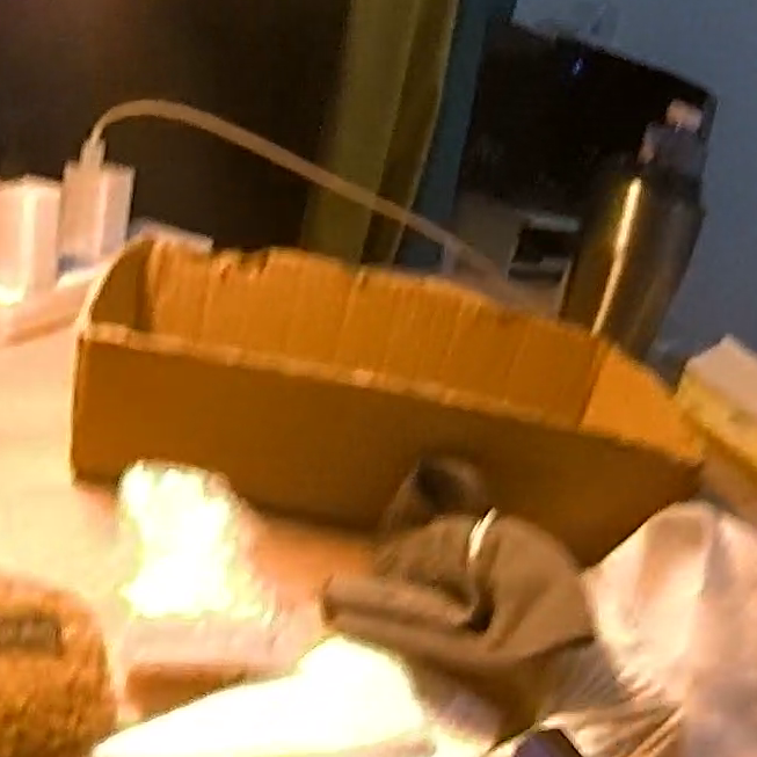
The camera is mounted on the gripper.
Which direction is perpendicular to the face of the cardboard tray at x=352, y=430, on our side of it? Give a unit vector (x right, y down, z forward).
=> x=0.08, y=0.58, z=-0.81
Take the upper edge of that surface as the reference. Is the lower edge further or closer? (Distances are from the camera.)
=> Further
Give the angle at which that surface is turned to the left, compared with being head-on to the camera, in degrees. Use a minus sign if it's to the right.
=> -4
